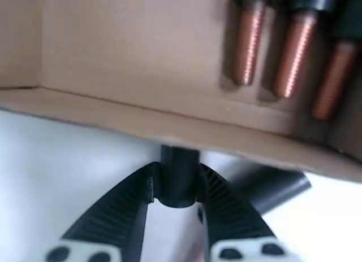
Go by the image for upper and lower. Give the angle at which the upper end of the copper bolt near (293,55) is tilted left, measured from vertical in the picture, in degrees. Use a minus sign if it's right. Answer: -15
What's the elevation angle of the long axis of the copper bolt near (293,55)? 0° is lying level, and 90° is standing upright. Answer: 1°
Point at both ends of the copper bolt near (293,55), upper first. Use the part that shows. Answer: (305,9) and (282,97)
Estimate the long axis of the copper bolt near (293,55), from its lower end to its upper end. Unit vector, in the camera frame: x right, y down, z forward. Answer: [0.16, -0.95, -0.26]
